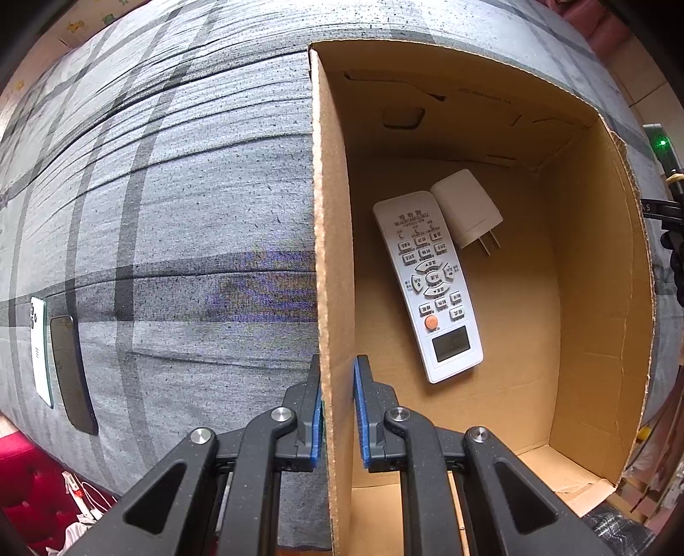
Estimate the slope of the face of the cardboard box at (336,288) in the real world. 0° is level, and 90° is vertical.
75 degrees
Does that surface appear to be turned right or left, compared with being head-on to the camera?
right
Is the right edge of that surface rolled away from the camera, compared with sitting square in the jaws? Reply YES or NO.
YES
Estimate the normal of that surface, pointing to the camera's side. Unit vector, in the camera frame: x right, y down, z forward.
(0.96, -0.07, -0.26)
